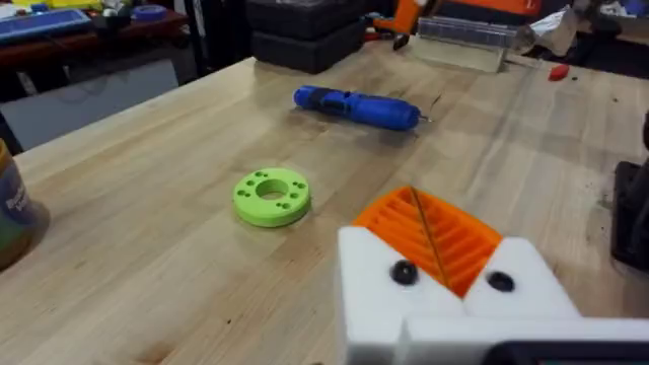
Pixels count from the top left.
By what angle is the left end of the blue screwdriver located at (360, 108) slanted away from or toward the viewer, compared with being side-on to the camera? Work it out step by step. Ends: left (294, 94); right (426, 122)
Axis, right to left (right, down, forward): (-0.89, -0.27, 0.37)
Result: Away from the viewer by 20°.
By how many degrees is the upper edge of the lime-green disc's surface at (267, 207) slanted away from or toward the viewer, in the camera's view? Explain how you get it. Normal (right, down, forward): (0.00, -0.78, -0.62)
Result: Away from the viewer by 48°.
